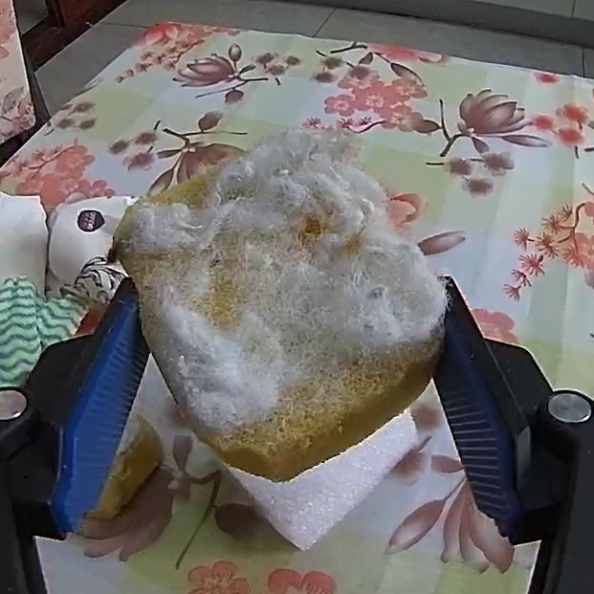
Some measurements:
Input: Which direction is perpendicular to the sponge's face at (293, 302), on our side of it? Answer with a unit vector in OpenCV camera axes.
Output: [-0.09, -0.37, -0.92]
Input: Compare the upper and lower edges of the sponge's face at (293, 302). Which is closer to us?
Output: The lower edge
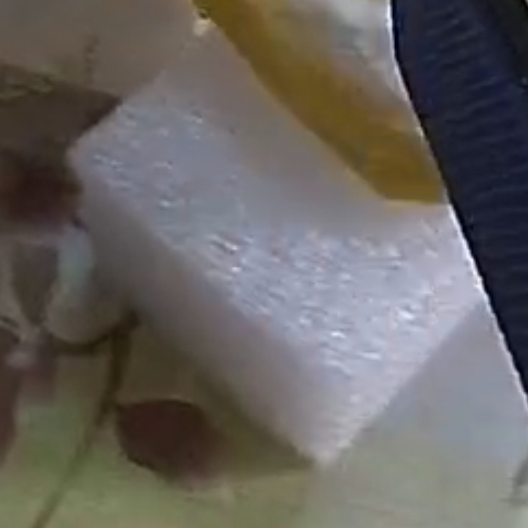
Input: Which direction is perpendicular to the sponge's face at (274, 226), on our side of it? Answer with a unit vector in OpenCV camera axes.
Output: [-0.02, -0.31, -0.95]
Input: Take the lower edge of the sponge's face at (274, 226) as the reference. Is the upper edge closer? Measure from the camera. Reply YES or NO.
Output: NO
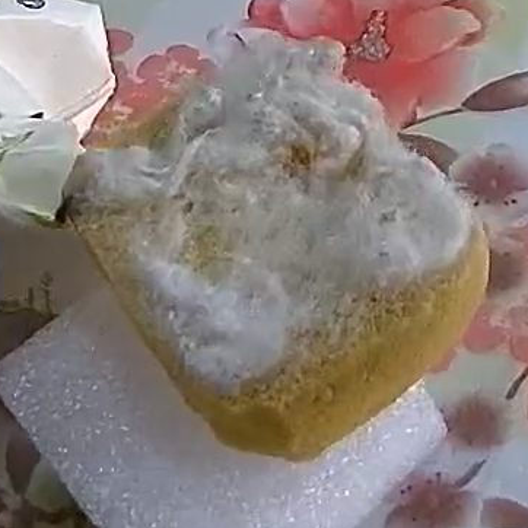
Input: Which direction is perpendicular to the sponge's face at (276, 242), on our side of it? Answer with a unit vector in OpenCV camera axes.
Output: [-0.12, -0.41, -0.90]
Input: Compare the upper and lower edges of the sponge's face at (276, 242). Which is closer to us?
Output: The lower edge
